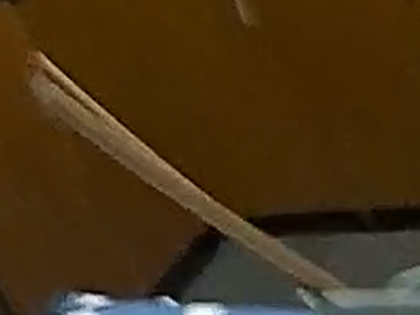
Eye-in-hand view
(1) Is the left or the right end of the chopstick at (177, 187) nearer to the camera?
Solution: left
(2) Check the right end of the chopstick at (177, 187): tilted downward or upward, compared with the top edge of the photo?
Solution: down
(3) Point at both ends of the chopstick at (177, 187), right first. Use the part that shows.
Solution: (338, 295) and (26, 67)
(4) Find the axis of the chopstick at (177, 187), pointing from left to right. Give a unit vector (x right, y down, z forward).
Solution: x=0.78, y=0.53, z=0.34
